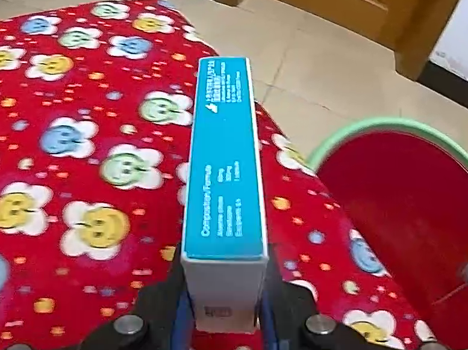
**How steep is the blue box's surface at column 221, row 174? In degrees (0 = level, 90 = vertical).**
15°

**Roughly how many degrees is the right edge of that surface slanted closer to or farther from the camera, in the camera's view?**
7° closer

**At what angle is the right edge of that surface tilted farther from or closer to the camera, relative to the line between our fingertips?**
5° closer

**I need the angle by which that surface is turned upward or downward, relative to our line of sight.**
41° up

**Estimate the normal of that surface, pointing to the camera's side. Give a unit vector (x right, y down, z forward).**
x=-0.07, y=-0.64, z=-0.76

